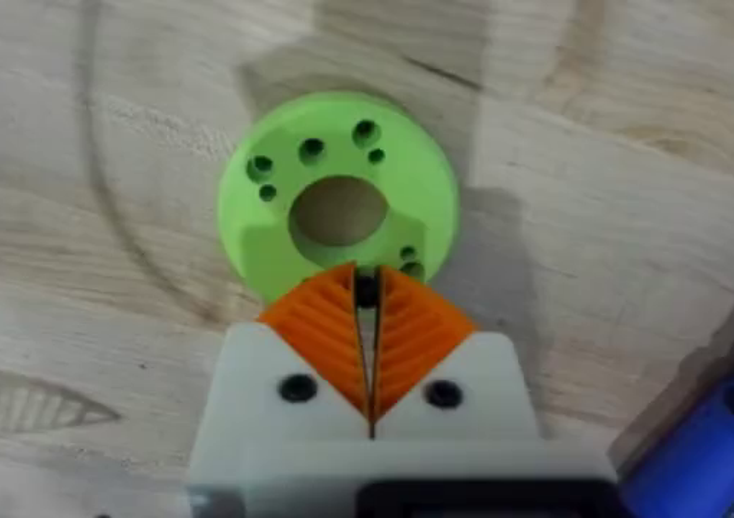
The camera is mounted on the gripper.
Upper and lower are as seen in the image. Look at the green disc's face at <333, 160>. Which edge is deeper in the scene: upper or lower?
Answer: the lower edge
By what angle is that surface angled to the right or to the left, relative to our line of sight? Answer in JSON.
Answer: {"direction": "right", "degrees": 1}
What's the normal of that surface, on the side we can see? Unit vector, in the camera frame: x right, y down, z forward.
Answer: [0.07, 0.48, -0.87]
